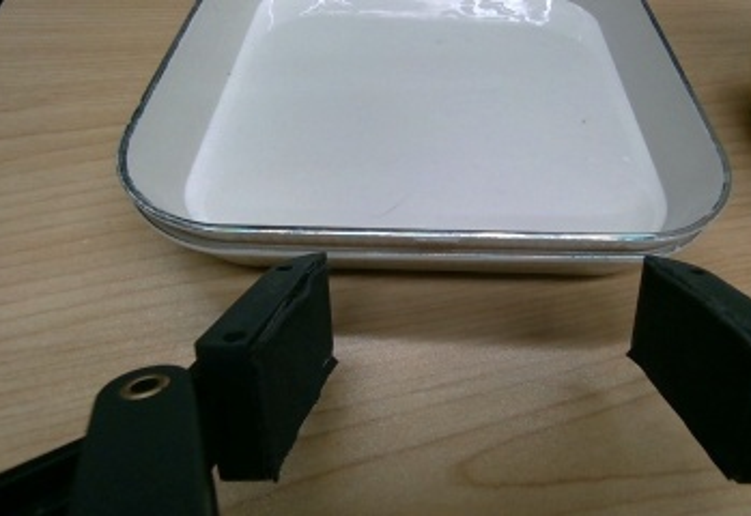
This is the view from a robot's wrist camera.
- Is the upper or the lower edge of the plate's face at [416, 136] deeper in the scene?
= upper
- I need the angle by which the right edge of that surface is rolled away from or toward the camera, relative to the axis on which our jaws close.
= away by 4 degrees
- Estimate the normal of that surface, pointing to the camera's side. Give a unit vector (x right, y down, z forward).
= x=-0.05, y=-0.54, z=-0.84
